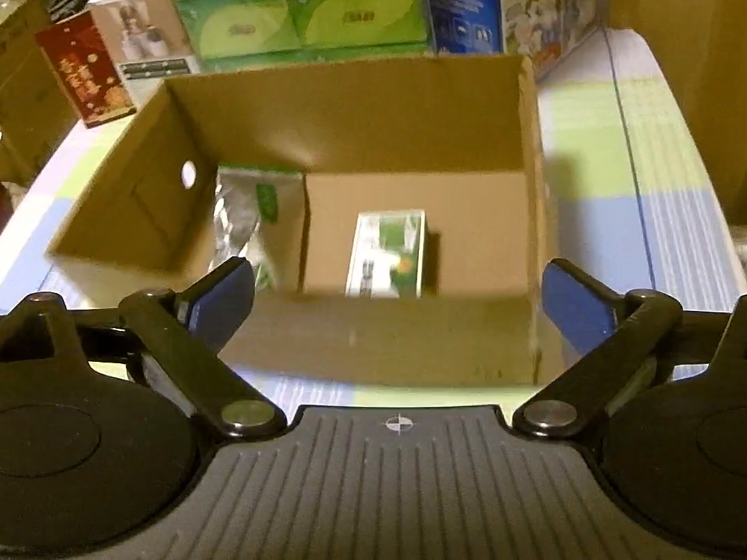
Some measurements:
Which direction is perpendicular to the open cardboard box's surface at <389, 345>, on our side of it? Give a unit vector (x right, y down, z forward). (-0.15, 0.84, -0.52)
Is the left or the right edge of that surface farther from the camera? the left edge
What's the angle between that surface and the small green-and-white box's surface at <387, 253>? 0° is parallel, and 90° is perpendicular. 85°
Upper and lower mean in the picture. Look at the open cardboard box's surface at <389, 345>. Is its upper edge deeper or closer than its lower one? closer
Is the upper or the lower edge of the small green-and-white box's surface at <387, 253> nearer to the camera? the lower edge
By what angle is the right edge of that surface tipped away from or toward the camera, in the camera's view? 13° toward the camera
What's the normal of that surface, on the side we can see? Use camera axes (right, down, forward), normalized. (-0.21, -0.47, -0.86)
